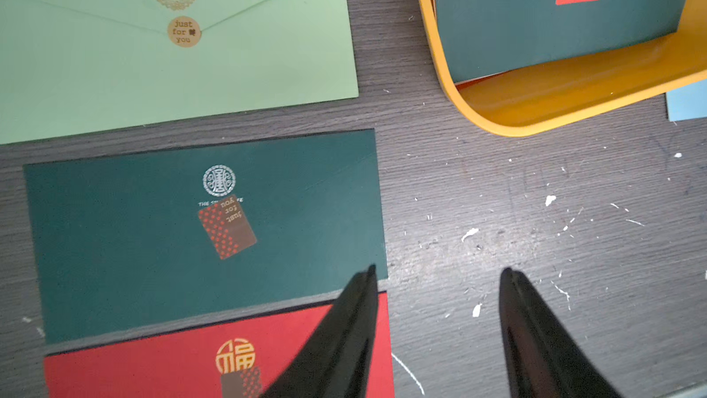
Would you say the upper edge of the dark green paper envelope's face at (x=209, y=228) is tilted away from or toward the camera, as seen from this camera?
Toward the camera.
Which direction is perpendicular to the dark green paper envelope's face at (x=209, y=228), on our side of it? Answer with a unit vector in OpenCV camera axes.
(-0.05, 0.24, -0.97)
